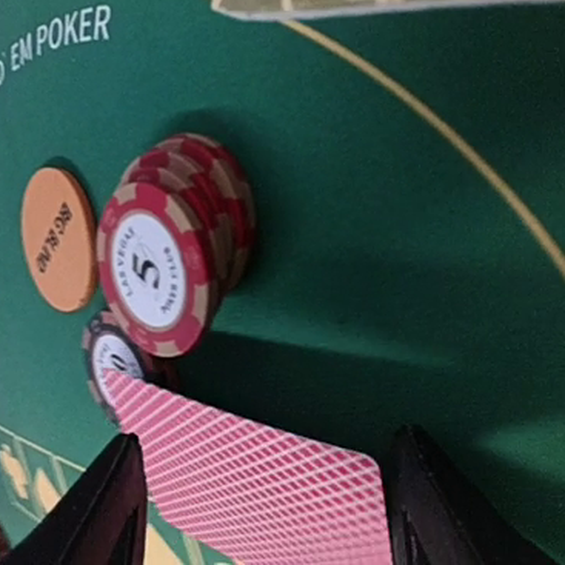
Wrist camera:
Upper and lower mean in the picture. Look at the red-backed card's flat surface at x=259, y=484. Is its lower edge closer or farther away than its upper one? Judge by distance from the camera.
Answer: farther away
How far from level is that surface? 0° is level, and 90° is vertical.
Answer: 9 degrees
